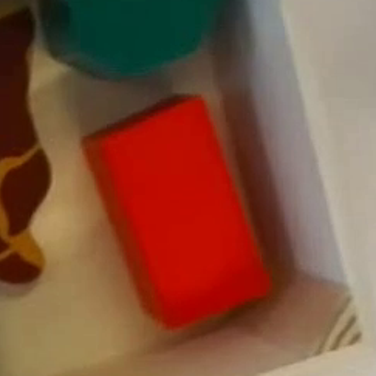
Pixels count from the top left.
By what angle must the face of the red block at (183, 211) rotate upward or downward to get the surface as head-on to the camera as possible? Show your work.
Normal (right, down, forward): [0.30, 0.11, -0.95]
Result: Turn it up by 8 degrees.
